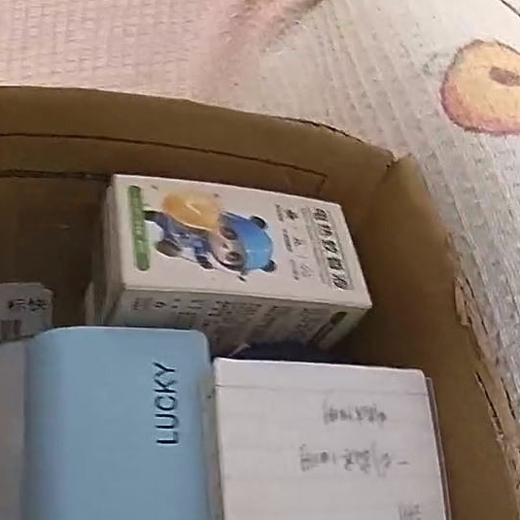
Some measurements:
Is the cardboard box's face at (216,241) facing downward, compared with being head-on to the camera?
No.
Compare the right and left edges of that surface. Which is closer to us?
Left.
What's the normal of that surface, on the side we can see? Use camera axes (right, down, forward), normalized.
[0.36, -0.58, -0.73]
